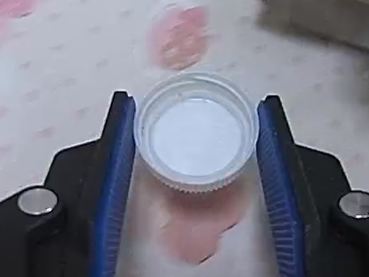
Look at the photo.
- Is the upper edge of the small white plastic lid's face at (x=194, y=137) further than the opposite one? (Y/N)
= Y
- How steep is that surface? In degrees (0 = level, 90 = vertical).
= 5°.
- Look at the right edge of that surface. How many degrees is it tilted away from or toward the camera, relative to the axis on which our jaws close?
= Away from the camera by 1°.
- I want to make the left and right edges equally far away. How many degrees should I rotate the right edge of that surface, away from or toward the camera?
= Turn it toward the camera by 2°.
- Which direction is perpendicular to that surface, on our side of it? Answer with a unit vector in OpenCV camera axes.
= x=0.01, y=-0.38, z=-0.93
